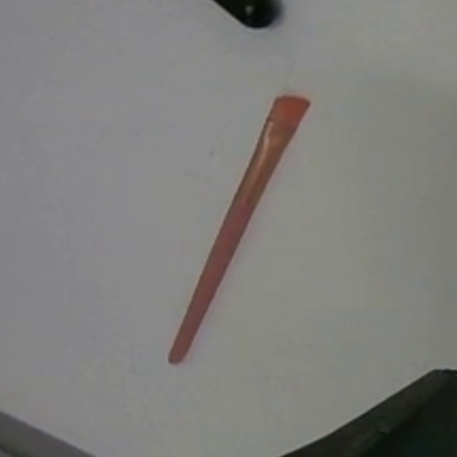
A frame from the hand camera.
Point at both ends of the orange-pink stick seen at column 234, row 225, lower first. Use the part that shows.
column 171, row 362 and column 294, row 95
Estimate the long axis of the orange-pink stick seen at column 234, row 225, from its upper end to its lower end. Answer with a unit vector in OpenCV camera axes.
[-0.32, 0.77, 0.56]
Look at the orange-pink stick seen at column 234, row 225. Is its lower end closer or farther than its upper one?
Farther.
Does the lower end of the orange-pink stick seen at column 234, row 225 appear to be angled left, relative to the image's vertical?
Yes.
